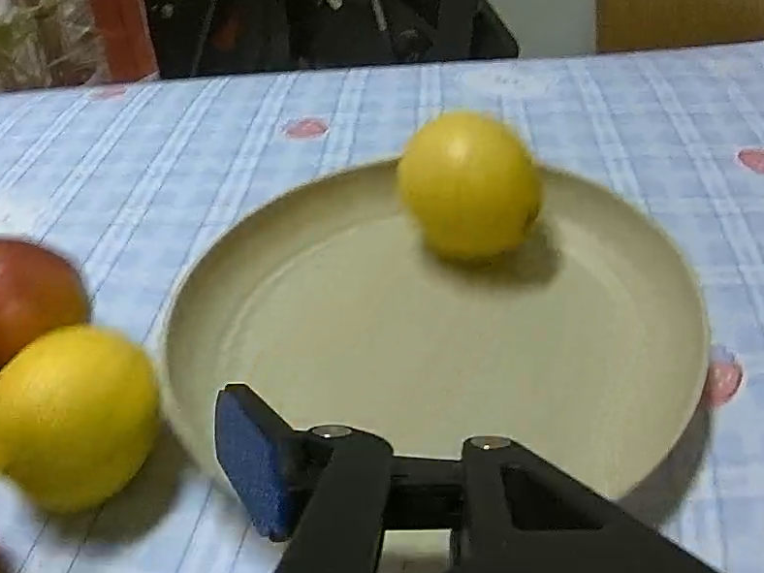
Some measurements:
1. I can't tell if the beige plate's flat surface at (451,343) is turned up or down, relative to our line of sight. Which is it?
up
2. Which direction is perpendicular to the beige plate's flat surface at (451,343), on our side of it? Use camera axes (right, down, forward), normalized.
(-0.09, -0.75, -0.66)
